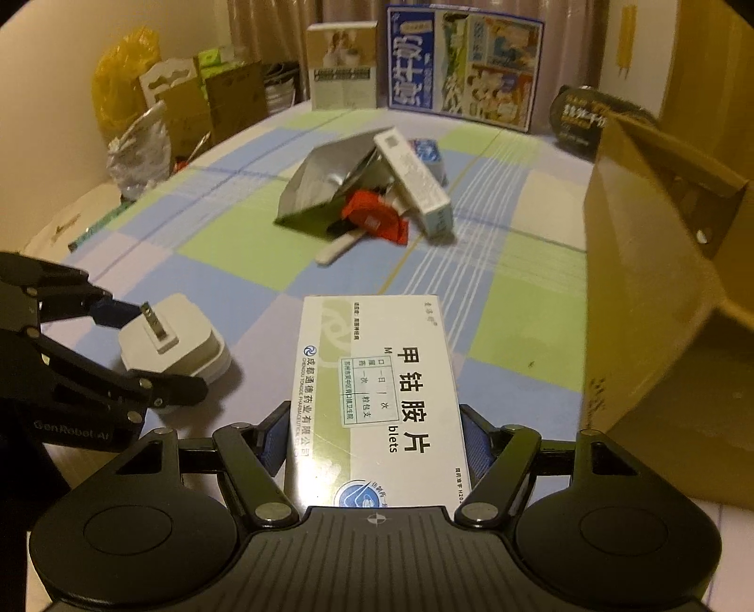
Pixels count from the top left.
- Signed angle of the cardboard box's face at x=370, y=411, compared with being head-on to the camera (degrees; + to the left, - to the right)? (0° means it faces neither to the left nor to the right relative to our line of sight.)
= 0
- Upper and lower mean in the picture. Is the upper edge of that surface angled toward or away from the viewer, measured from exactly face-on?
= away
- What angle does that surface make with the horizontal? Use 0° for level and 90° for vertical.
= 2°
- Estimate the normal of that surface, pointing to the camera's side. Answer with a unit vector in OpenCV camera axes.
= [0.02, -0.67, -0.74]
